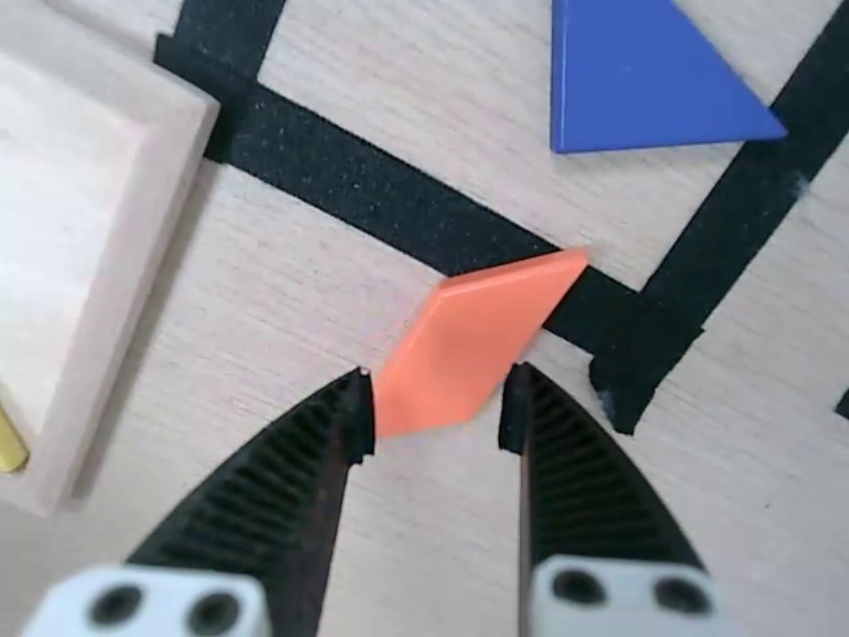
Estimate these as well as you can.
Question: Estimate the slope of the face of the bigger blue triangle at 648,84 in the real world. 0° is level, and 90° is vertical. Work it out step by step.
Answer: Normal (right, down, forward): x=-0.02, y=0.37, z=-0.93
Up: x=0.00, y=0.37, z=-0.93
Result: 1°

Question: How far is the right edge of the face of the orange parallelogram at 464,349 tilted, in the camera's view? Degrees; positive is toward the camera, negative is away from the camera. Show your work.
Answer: Normal (right, down, forward): x=0.01, y=0.45, z=-0.89
Result: -4

